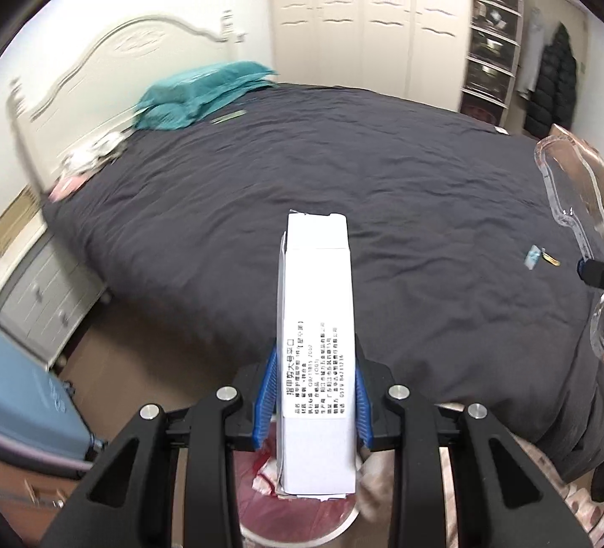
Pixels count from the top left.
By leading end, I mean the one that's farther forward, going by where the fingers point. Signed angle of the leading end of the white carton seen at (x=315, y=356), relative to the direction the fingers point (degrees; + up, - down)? 47
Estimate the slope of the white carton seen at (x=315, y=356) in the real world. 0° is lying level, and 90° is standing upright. 10°
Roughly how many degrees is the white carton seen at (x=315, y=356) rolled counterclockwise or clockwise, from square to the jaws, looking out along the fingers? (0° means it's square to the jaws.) 0°
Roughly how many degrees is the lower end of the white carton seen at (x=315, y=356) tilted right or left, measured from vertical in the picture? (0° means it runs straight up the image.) 0°
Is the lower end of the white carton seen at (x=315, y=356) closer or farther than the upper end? closer
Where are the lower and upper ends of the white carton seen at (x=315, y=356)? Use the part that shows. (x=316, y=498) and (x=315, y=212)
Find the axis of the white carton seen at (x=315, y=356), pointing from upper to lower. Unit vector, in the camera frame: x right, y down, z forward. x=-0.02, y=0.87, z=-0.49
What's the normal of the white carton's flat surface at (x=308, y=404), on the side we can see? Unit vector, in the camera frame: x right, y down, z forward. x=-0.09, y=-0.49, z=-0.87
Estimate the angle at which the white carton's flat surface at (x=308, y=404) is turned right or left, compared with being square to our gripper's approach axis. left by 4°
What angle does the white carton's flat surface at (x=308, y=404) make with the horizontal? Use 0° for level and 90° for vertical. 10°
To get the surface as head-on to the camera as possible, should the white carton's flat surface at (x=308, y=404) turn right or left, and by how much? turn it right by 4°
